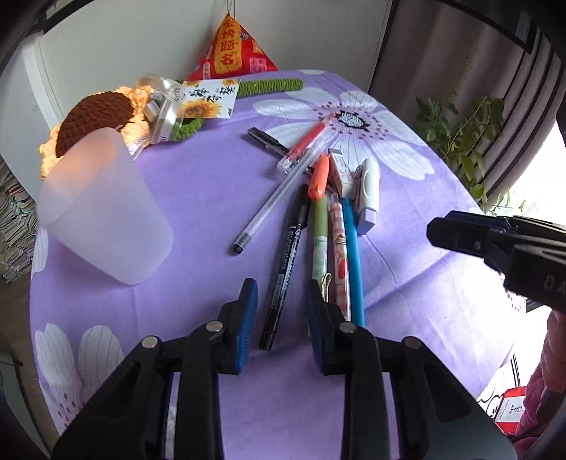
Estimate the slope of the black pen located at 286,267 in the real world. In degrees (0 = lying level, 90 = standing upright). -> 0°
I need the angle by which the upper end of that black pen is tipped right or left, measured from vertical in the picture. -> Right by 15°
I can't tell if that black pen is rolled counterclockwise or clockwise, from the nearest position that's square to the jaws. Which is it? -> Clockwise
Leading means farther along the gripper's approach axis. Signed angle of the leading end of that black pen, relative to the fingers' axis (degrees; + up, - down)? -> 44
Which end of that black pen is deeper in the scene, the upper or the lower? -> The upper end
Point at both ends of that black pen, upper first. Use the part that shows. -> 307,184 and 264,350
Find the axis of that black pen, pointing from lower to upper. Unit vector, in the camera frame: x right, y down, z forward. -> (0.24, -0.83, 0.50)
